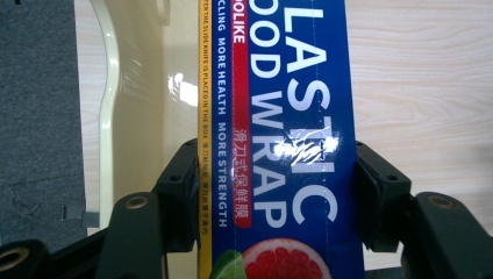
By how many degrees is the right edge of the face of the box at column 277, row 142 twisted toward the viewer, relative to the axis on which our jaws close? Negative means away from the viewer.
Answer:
-3
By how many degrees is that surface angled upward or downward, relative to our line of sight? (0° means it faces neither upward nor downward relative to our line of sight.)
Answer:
Up by 8°
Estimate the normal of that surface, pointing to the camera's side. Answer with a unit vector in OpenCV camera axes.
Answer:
[0.05, -0.15, -0.99]
